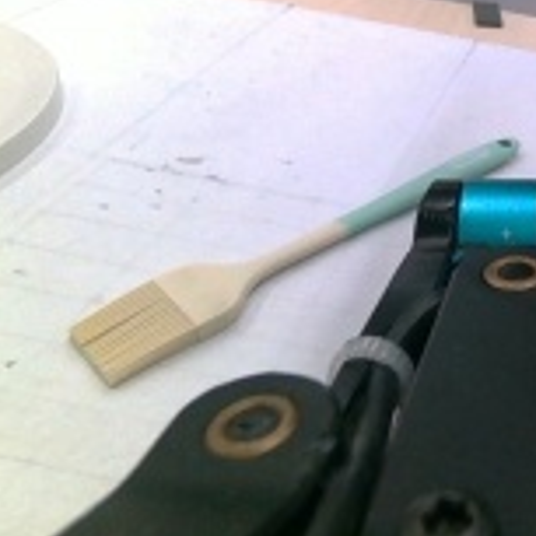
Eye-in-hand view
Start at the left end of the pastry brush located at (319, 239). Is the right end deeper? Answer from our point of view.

yes

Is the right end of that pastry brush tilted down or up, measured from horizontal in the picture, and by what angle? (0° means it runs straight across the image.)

up by 27°

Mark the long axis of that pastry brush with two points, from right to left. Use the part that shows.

(515, 139) and (80, 362)

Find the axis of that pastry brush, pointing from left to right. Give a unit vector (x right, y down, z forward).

(0.81, -0.42, 0.41)

